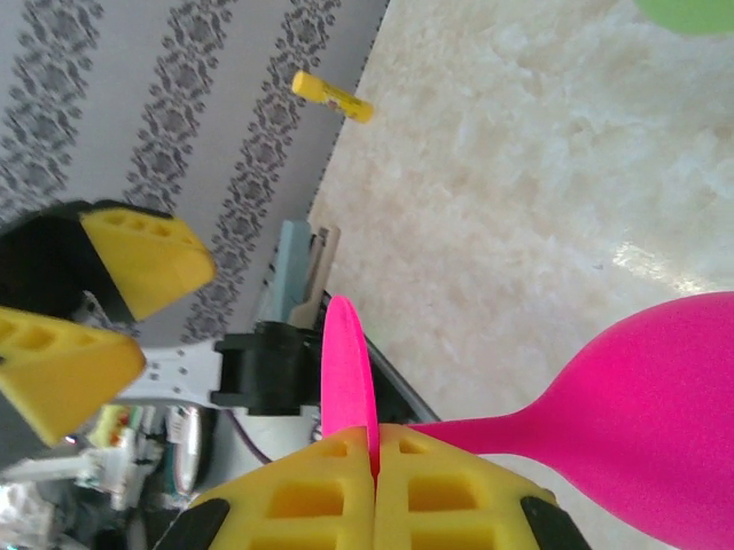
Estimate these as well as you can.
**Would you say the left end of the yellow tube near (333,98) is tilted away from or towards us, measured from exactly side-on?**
Towards us

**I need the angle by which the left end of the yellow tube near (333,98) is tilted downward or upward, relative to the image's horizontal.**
27° upward

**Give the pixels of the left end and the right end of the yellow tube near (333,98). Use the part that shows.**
(293,78) and (371,117)

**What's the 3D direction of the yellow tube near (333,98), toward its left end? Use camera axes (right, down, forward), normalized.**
[-0.79, -0.19, -0.59]

